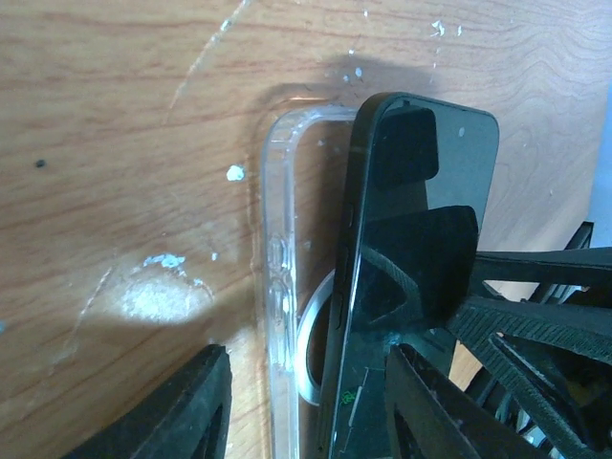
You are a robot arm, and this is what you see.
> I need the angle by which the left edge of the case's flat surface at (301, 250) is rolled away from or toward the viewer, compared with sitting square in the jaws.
46 deg toward.
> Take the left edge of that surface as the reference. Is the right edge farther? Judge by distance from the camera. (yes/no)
Yes.
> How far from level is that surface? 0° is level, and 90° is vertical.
1 deg.
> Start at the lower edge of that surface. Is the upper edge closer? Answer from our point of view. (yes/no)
Yes.
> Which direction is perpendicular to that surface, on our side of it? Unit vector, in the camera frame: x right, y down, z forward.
x=0.71, y=0.16, z=-0.68
